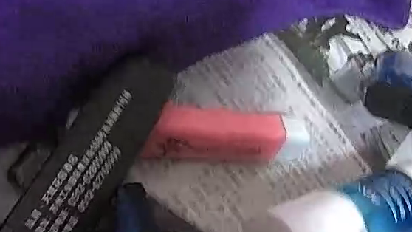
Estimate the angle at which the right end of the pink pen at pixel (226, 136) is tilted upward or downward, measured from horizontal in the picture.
3° downward

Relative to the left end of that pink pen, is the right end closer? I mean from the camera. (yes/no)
no

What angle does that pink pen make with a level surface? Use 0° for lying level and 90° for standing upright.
1°

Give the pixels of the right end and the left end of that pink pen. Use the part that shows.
(309, 141) and (142, 131)

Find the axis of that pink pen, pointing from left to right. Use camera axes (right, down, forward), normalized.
x=0.91, y=0.07, z=0.40

